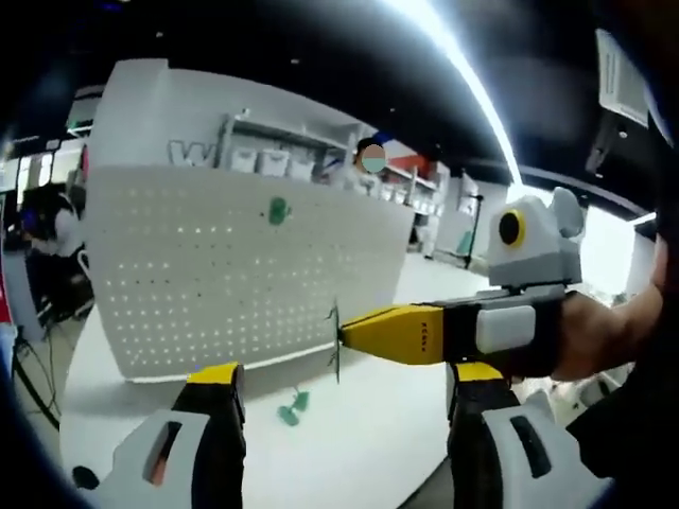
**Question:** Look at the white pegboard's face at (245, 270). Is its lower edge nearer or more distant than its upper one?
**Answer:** More distant

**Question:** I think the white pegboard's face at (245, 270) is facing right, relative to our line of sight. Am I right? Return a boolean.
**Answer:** True

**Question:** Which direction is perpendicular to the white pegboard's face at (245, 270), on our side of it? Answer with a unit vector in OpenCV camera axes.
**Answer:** [0.62, 0.29, -0.73]

